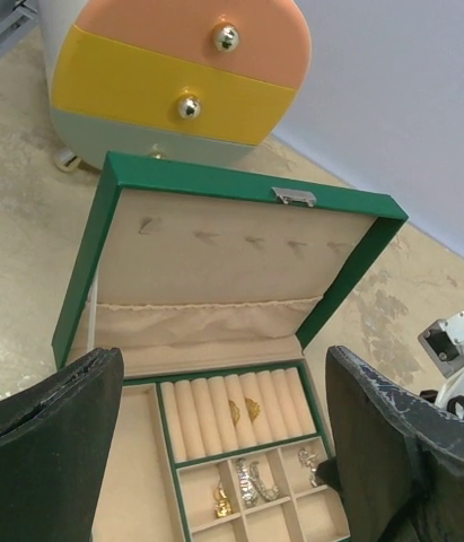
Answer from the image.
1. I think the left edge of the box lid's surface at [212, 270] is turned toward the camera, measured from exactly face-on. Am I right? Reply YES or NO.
YES
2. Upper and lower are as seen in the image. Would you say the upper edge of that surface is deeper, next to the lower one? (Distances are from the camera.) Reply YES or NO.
NO
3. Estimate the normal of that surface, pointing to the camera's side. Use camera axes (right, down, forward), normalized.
x=0.39, y=0.73, z=-0.57
